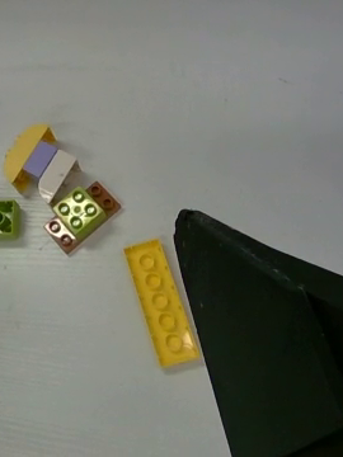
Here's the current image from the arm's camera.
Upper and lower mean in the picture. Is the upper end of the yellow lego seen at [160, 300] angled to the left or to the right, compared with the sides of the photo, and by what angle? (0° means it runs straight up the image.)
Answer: Left by 19 degrees.
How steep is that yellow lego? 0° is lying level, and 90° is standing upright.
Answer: 0 degrees.
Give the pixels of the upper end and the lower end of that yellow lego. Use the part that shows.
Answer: [140, 243] and [181, 362]
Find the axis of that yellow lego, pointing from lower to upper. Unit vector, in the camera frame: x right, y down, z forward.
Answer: (-0.33, -0.91, 0.24)
